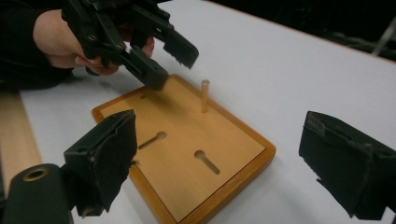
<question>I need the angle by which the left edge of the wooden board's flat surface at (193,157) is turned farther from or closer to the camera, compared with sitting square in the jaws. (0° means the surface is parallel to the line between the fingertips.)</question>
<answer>farther by 1 degree</answer>
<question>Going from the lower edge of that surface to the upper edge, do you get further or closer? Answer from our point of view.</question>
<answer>further</answer>
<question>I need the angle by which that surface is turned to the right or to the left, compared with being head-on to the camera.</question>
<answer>left by 1 degree</answer>
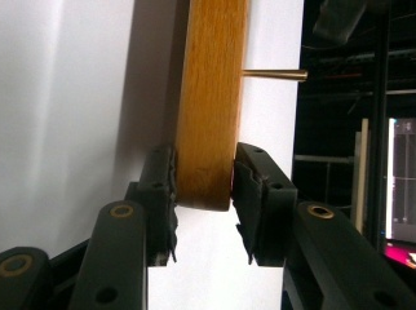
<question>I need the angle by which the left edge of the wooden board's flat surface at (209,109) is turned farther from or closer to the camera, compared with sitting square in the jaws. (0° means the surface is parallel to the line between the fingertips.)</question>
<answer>closer by 1 degree</answer>
